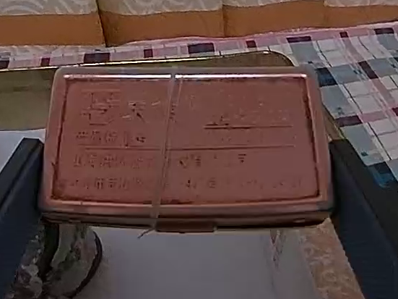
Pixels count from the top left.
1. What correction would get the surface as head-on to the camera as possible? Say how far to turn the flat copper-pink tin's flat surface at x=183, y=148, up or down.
turn it 24° down
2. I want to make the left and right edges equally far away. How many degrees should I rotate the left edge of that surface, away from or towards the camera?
turn it 4° towards the camera
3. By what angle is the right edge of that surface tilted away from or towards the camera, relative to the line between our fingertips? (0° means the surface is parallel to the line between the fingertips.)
4° towards the camera
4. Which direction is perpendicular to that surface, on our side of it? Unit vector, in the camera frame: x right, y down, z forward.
(-0.04, -0.40, -0.92)
